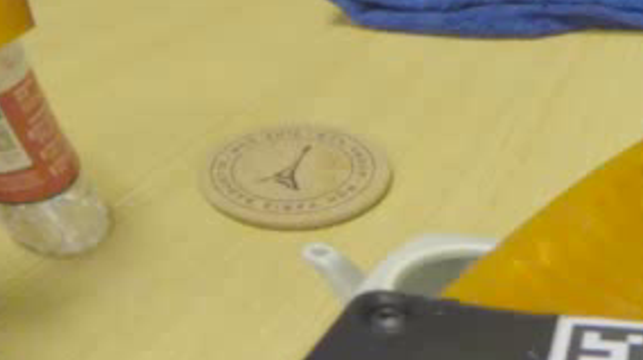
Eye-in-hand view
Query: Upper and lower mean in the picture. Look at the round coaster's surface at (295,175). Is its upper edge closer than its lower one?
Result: no
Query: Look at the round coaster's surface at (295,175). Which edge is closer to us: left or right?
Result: right
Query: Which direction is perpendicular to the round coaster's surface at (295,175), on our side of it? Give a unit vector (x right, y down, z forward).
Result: (-0.15, -0.81, -0.56)
